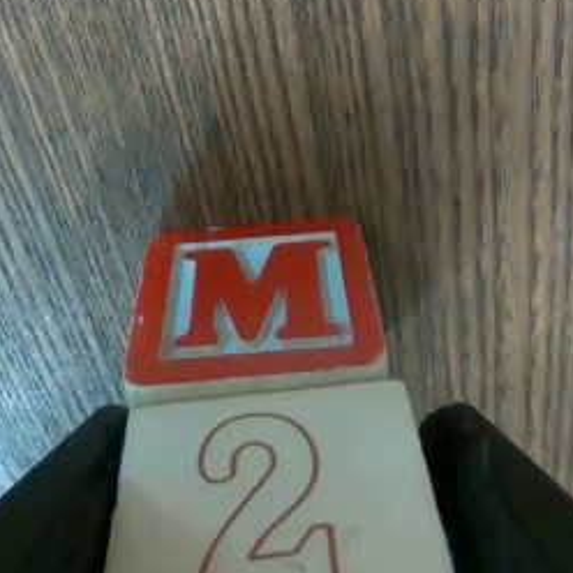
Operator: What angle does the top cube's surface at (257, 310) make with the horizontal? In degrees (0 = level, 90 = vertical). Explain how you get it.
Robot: Normal (right, down, forward): x=-0.05, y=-0.70, z=-0.72
Up: x=0.04, y=0.63, z=-0.78
Result: 83°.
